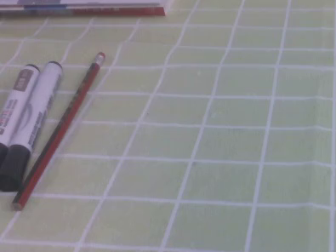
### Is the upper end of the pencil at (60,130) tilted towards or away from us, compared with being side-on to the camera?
Away from us

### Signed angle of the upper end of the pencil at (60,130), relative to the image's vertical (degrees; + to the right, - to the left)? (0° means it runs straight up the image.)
29

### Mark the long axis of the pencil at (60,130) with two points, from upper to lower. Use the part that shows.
(103,53) and (15,209)

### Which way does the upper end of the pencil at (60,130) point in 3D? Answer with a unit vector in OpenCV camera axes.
x=0.19, y=-0.60, z=0.78

